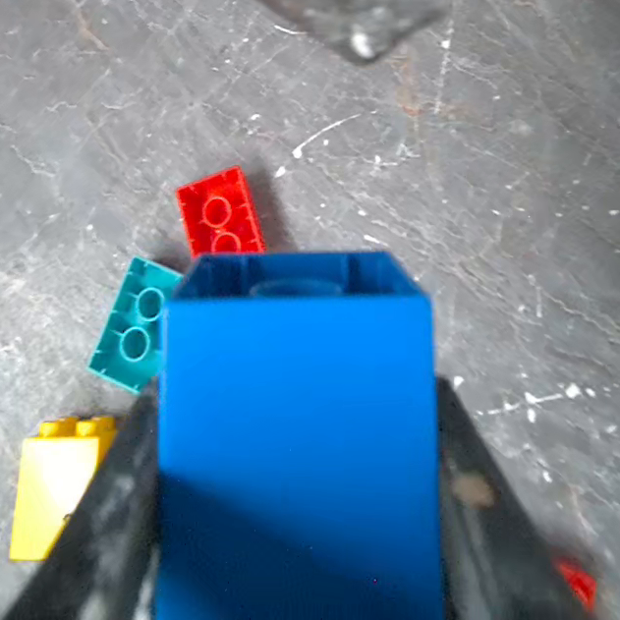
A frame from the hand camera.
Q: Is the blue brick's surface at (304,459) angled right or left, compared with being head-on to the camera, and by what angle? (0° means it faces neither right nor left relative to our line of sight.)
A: 1° left
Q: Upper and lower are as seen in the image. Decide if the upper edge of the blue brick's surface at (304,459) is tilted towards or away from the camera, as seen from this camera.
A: towards the camera
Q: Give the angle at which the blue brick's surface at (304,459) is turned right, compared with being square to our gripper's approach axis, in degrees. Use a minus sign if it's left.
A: -1
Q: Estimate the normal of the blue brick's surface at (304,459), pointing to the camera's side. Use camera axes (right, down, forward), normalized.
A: [-0.02, 0.27, -0.96]
